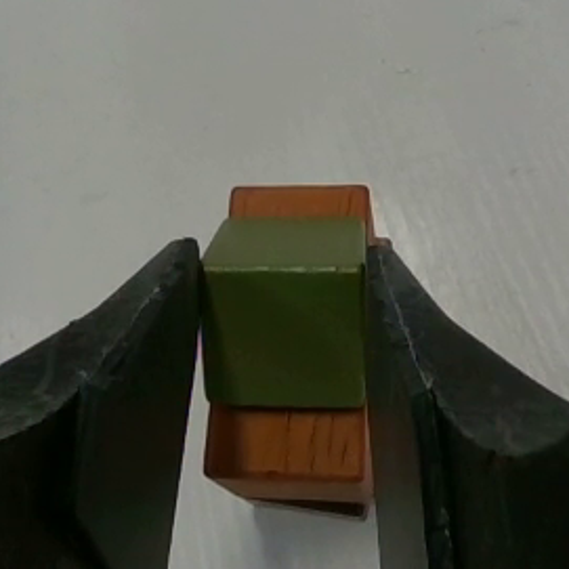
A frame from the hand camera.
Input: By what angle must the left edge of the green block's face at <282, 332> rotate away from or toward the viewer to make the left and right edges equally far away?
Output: turn it 8 degrees toward the viewer
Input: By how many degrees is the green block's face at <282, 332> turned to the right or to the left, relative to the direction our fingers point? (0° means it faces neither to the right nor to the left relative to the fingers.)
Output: 5 degrees to the left
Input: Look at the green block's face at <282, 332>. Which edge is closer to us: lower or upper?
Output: the upper edge
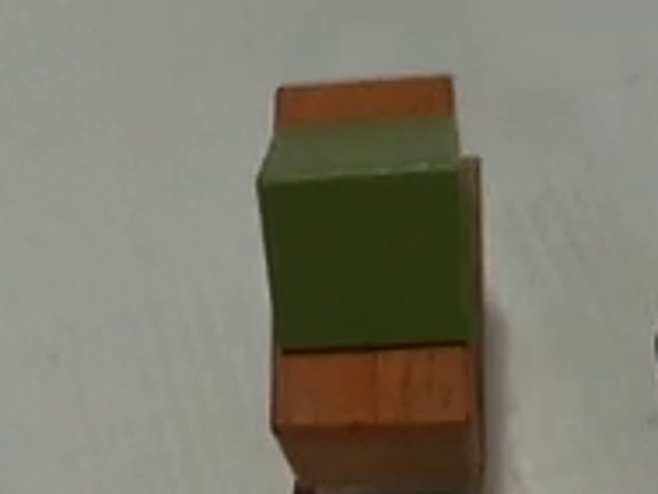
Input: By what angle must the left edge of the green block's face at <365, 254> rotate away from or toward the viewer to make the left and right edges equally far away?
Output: turn it 3 degrees toward the viewer
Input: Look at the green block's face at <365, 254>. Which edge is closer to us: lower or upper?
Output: the upper edge
